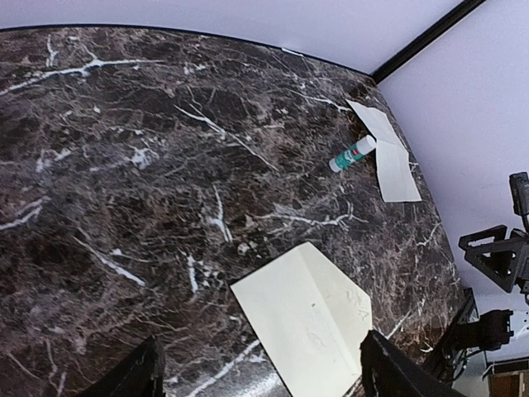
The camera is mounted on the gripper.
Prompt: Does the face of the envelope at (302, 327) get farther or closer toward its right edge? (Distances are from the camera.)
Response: Farther.

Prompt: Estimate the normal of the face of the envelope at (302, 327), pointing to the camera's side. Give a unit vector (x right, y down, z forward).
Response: [0.51, -0.35, -0.79]

